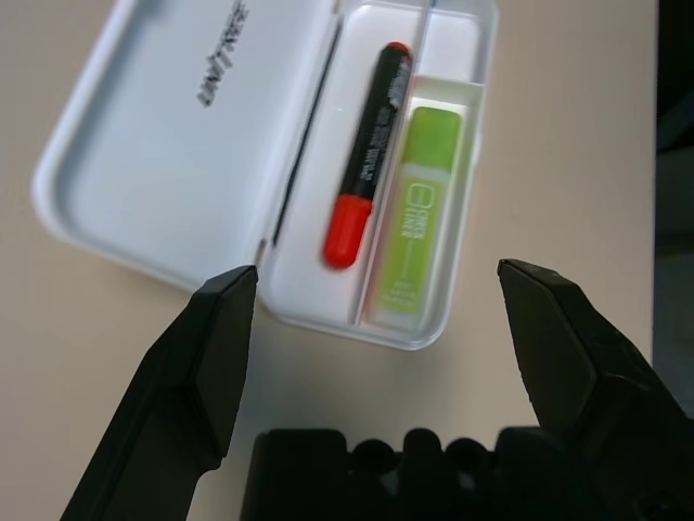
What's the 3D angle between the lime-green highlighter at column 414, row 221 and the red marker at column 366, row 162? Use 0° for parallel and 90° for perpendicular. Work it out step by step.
Ends: upper column 439, row 109; lower column 389, row 326
Axis, lower to upper (right, down, forward): (0.25, -0.93, 0.26)
Other ends: upper column 400, row 43; lower column 336, row 268
Other axis, lower to upper: (0.26, -0.93, 0.27)
Result: 1 deg.
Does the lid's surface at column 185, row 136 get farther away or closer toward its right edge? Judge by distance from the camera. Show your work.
Normal (right, down, forward): (0.85, 0.04, -0.53)
Result: Farther away.
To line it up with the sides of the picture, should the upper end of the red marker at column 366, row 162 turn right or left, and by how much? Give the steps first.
Ends: upper column 400, row 43; lower column 336, row 268
Result: Turn it left by 16 deg.
